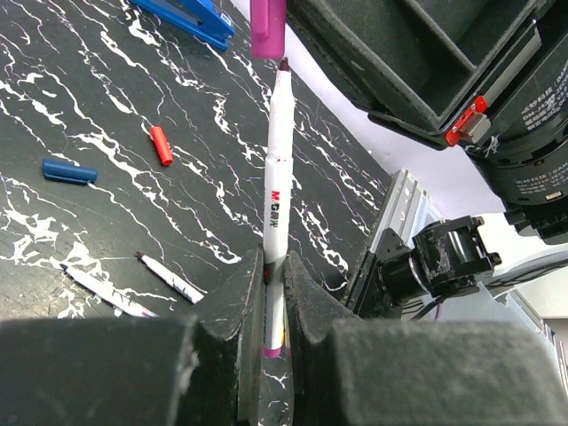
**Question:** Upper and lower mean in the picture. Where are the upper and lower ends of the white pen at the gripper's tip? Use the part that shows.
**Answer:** 284,58 and 271,357

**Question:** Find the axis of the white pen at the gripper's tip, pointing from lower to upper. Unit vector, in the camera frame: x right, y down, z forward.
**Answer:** (0.05, -0.90, -0.44)

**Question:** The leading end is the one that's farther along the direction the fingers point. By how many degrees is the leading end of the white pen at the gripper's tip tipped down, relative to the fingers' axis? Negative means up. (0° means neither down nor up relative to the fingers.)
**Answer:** -67

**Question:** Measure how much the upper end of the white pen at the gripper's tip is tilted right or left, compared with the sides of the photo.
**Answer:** 2 deg right

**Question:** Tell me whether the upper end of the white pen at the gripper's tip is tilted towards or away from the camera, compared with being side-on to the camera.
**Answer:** towards

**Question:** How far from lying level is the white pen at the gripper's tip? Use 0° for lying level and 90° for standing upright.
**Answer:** 46 deg

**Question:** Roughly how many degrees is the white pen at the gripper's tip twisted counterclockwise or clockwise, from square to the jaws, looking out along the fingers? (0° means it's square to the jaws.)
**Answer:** 2 deg clockwise

